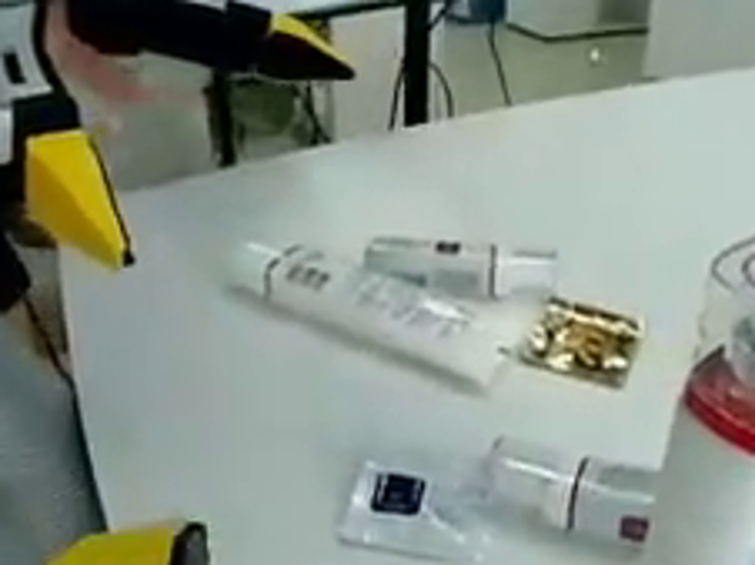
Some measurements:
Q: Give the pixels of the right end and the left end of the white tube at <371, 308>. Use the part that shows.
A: <512, 356> and <232, 255>
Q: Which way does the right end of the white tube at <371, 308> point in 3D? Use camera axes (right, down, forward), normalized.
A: [0.87, 0.29, -0.38]
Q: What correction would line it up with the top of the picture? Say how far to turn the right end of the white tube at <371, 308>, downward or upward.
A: Turn it 20 degrees upward.
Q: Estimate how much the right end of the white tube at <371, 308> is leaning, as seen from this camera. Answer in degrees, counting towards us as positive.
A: 24
